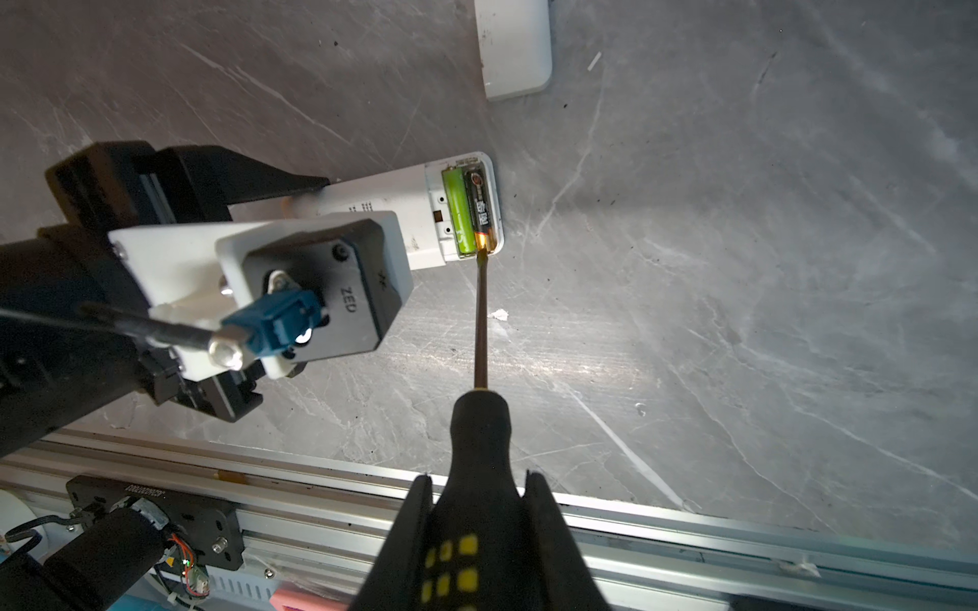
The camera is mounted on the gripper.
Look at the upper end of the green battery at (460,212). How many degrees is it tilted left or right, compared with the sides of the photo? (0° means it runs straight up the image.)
Left by 12°

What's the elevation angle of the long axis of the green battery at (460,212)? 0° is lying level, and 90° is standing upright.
6°

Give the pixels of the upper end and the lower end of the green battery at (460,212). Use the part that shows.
(451,168) and (469,254)

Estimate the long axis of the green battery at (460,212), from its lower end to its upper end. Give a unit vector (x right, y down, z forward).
[-0.19, -0.91, -0.36]

